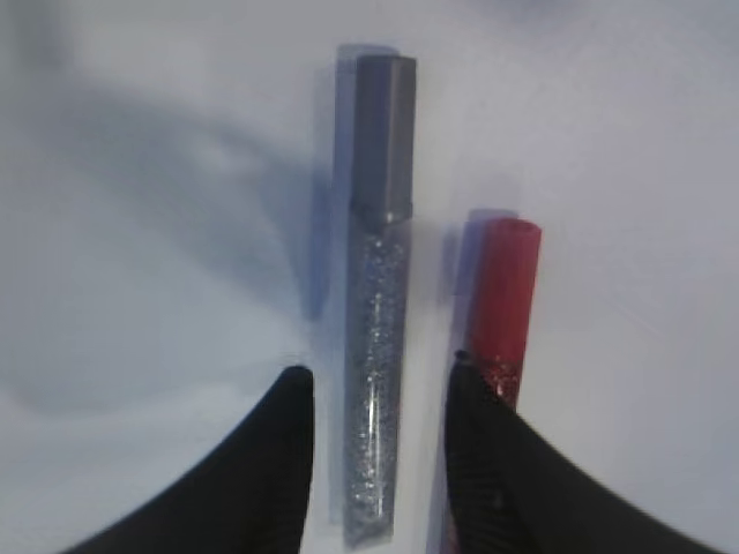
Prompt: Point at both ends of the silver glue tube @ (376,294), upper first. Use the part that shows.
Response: (387,55) and (365,548)

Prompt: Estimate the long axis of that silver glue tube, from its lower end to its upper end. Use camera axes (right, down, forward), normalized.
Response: [0.04, -0.93, -0.38]

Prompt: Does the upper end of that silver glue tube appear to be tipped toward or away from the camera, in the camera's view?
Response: toward the camera

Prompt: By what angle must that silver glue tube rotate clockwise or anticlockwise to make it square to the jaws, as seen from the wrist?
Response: turn it 2° anticlockwise

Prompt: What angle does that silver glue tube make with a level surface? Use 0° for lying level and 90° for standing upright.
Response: 2°

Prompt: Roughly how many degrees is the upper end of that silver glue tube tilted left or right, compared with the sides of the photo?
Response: 3° right

